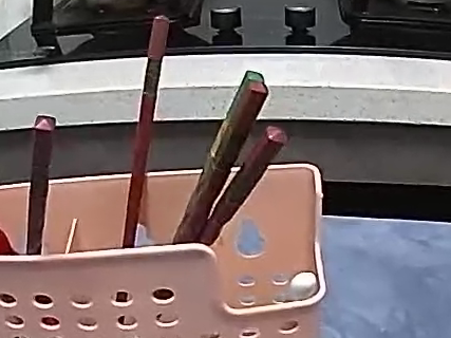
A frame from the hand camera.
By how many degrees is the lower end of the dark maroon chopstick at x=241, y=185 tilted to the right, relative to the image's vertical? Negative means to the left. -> -34
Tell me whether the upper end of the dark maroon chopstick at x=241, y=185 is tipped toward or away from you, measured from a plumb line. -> toward
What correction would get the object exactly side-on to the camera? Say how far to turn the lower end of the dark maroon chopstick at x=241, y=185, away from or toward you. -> turn it 48° toward me
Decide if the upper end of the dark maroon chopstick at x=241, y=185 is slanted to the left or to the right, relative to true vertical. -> right
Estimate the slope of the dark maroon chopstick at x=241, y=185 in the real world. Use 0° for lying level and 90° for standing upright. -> 57°
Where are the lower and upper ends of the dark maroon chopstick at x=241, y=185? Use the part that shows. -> x=202, y=242 and x=281, y=128
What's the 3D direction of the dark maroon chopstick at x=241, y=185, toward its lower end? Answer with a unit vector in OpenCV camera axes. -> (-0.36, 0.58, 0.73)
